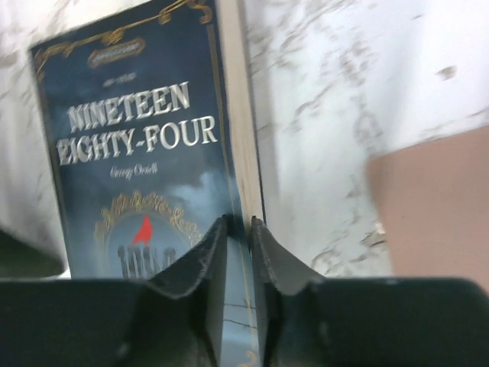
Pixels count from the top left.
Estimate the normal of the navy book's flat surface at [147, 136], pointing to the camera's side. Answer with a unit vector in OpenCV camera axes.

[-0.36, 0.15, -0.92]

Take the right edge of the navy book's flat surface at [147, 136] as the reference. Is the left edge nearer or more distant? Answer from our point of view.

more distant

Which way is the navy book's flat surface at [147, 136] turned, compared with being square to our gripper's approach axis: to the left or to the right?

left

